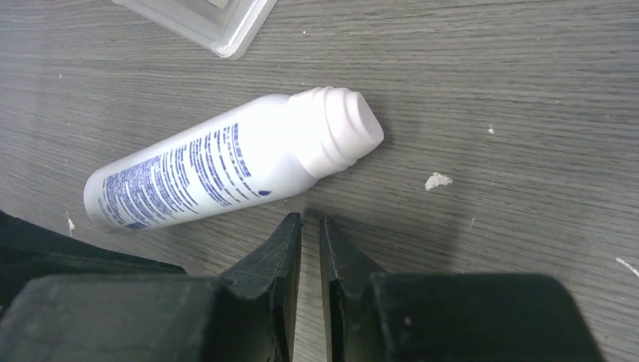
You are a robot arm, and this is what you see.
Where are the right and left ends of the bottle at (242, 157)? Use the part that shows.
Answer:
(376, 110) and (87, 213)
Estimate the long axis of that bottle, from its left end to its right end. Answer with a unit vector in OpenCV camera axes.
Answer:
x=0.89, y=-0.25, z=-0.38
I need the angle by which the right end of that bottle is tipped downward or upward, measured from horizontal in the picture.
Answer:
up by 20 degrees
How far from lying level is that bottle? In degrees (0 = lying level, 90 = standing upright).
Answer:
4 degrees
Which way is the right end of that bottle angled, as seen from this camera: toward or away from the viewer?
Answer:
toward
